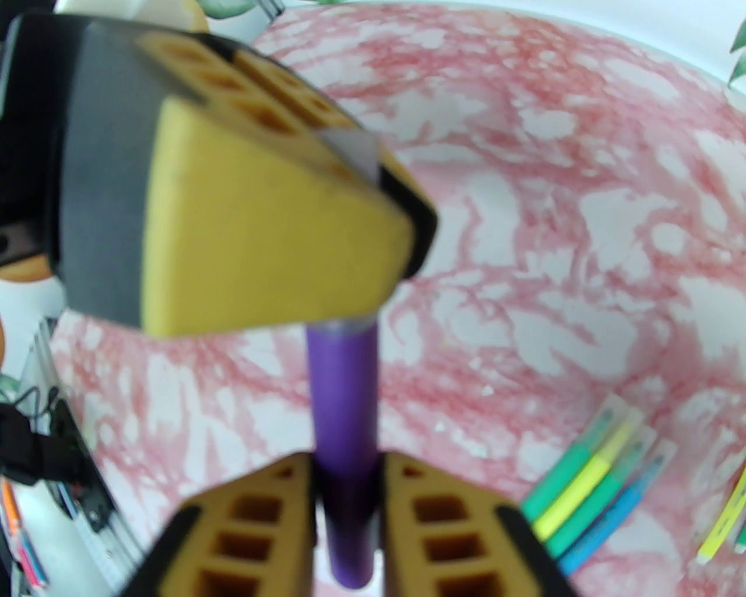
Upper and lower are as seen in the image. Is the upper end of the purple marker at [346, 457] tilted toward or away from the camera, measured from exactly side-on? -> Toward the camera.
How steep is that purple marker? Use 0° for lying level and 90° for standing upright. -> 29 degrees.
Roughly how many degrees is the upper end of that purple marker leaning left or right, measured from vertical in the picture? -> 3 degrees left.
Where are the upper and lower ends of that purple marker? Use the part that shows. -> [339, 319] and [354, 589]
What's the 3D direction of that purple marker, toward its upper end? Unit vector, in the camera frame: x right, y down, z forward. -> (-0.03, -0.98, -0.18)
